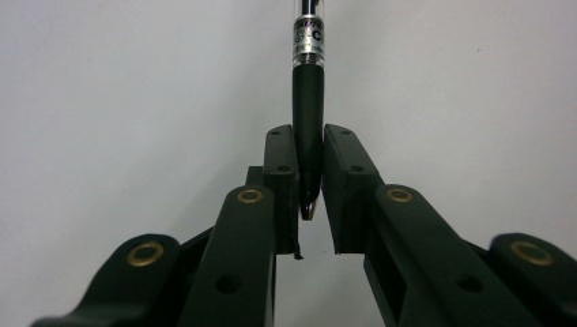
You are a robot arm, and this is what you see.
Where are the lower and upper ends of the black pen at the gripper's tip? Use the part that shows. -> (x=309, y=218) and (x=307, y=0)
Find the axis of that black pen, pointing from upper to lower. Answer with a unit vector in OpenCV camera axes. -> x=0.01, y=1.00, z=0.00
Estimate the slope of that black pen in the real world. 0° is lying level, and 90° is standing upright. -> 10°
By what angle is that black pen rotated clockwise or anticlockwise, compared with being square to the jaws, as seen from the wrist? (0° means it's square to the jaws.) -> 1° anticlockwise
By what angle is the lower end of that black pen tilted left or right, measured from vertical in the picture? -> 1° right
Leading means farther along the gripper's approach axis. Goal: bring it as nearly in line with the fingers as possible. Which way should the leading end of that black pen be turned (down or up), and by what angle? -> turn it 72° down
